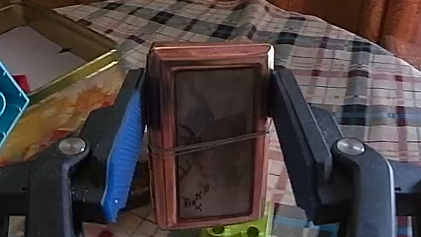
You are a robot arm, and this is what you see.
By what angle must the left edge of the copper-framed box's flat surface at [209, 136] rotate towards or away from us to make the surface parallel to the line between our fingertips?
turn it away from us by 6°

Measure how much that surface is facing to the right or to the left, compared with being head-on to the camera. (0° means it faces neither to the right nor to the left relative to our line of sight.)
right by 7°

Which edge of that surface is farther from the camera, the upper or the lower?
lower

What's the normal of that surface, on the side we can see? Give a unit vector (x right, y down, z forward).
(0.12, 0.35, -0.93)

